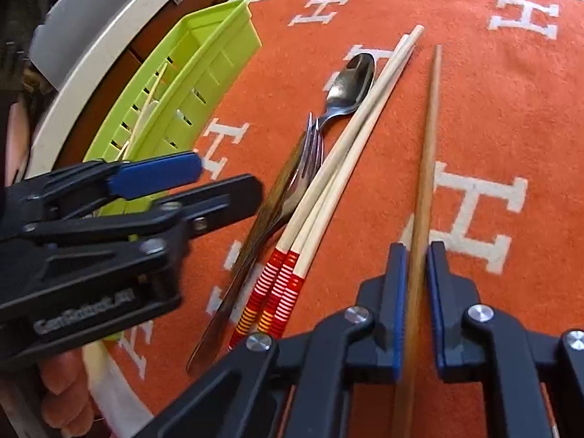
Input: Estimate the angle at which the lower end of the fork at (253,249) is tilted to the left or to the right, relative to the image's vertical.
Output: 28° to the left
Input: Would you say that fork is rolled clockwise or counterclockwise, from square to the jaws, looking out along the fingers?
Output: Clockwise
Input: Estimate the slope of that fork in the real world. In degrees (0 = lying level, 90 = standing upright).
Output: 5°
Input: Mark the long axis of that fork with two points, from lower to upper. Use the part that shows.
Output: (195,377) and (327,125)
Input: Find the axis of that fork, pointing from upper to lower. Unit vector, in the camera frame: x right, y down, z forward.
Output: (-0.51, 0.86, 0.05)
